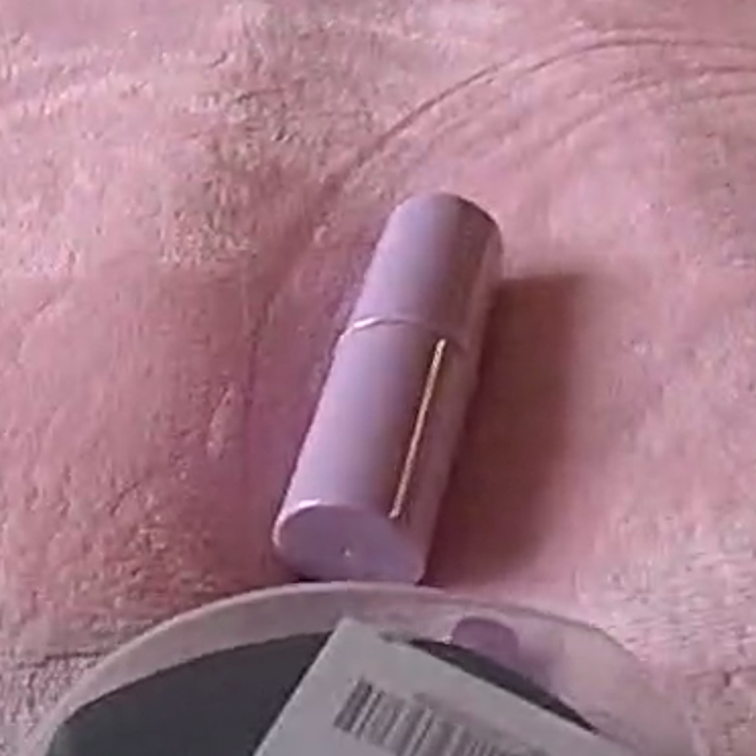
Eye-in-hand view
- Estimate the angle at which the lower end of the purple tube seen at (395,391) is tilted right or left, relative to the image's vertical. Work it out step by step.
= Ends: lower (336,588); upper (455,195)
Result: left by 17 deg
